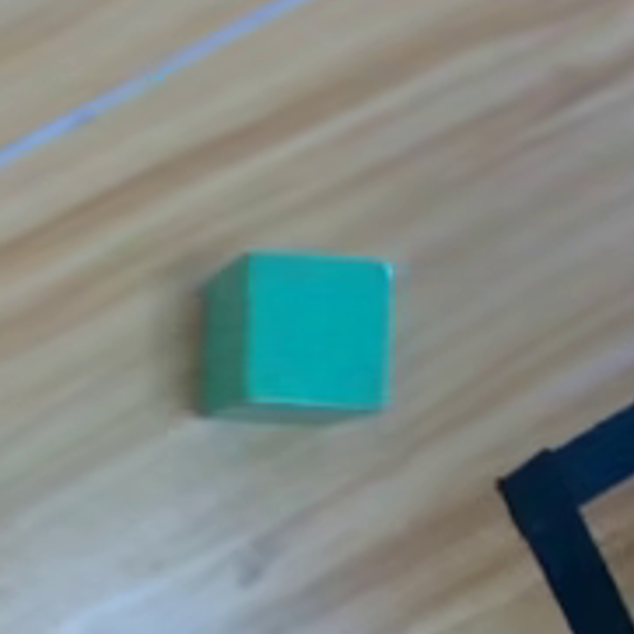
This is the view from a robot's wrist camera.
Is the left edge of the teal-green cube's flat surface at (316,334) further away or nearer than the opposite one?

Nearer.

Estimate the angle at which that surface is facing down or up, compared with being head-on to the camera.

Up by 10 degrees.

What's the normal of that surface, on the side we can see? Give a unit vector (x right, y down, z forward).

[0.35, -0.18, -0.92]

